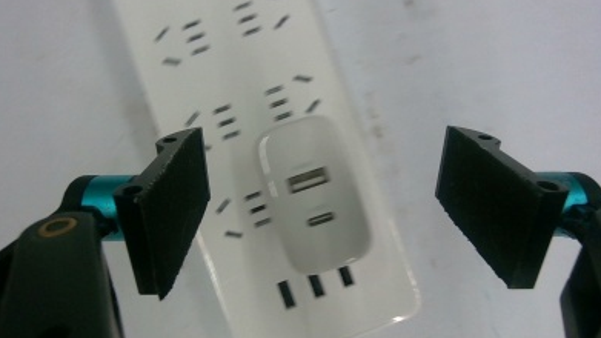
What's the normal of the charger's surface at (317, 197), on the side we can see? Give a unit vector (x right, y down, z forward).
x=0.01, y=-0.04, z=-1.00

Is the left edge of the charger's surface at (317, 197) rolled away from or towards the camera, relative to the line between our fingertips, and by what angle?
0°

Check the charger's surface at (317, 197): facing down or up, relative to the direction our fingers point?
up

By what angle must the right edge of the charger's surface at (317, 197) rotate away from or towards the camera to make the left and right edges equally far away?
turn it 4° towards the camera

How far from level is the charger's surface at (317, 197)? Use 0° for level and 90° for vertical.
1°

